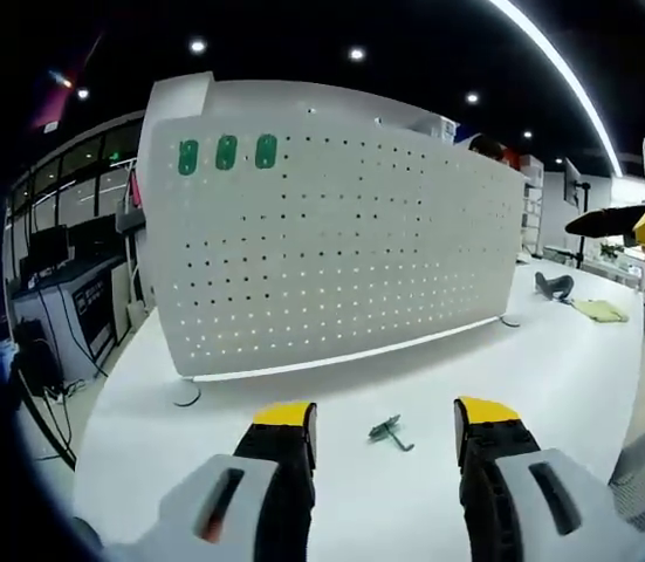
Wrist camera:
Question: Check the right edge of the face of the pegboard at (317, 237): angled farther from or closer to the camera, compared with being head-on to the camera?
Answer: Farther.

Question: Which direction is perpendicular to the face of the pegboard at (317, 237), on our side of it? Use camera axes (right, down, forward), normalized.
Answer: [0.26, 0.28, -0.93]

